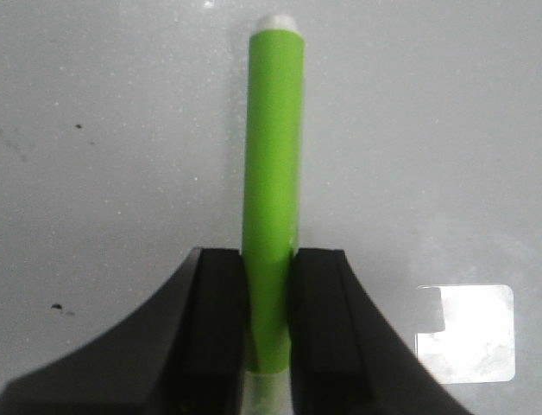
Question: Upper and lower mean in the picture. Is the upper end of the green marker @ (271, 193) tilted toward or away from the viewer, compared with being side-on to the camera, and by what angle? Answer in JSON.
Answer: {"direction": "toward", "degrees": 3}

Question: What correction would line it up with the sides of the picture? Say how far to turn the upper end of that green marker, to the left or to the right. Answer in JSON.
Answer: {"turn": "left", "degrees": 2}

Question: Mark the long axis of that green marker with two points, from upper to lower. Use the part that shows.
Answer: (277, 15) and (266, 373)

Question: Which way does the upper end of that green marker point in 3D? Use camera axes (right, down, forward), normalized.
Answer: [0.03, -1.00, -0.08]

